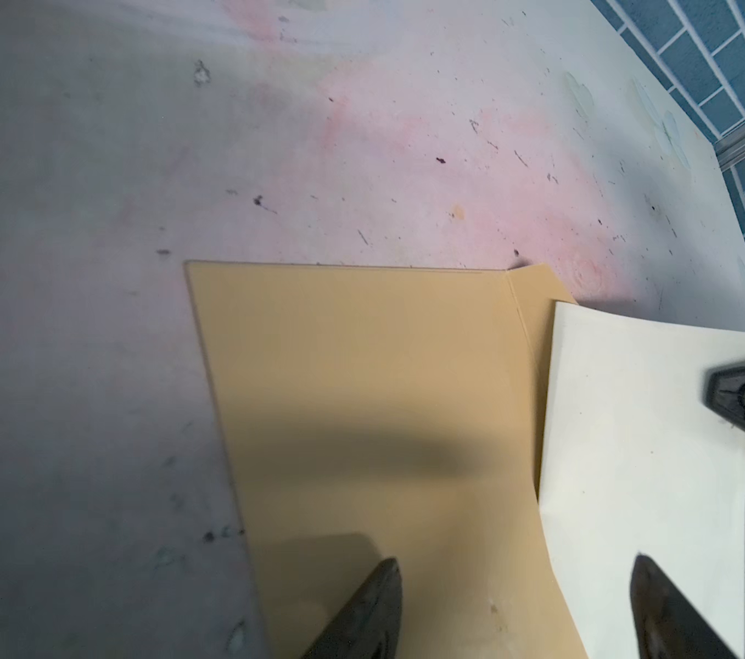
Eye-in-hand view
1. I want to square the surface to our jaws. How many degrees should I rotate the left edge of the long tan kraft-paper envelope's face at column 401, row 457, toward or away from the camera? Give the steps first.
Normal (right, down, forward): x=0.35, y=-0.36, z=-0.86
Line between the fingertips: x=0.94, y=-0.02, z=-0.34
Result: turn it away from the camera by 39 degrees
